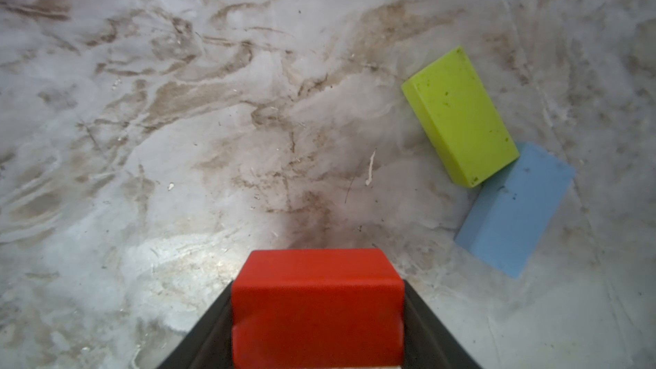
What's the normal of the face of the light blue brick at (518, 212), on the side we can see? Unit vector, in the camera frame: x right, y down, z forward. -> x=0.05, y=0.14, z=-0.99
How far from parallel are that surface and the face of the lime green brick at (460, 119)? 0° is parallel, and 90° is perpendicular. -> 1 degree
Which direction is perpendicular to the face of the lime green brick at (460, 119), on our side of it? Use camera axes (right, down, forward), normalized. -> x=0.05, y=0.15, z=-0.99
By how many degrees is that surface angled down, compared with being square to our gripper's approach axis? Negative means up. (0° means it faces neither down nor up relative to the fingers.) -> -24
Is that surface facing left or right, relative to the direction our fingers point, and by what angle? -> 0 degrees
